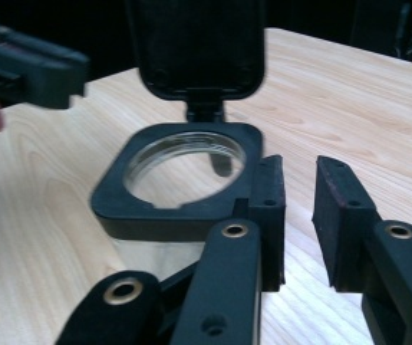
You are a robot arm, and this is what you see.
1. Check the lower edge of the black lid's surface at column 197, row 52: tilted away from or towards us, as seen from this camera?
away
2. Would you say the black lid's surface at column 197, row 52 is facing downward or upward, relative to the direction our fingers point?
down
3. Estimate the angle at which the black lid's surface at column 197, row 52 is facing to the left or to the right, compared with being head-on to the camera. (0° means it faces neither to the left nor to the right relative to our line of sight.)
13 degrees left
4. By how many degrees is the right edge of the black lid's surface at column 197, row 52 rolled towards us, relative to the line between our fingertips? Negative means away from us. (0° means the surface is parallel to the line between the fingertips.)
0
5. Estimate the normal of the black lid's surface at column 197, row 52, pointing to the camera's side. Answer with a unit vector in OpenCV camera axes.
(-0.19, 0.48, -0.86)
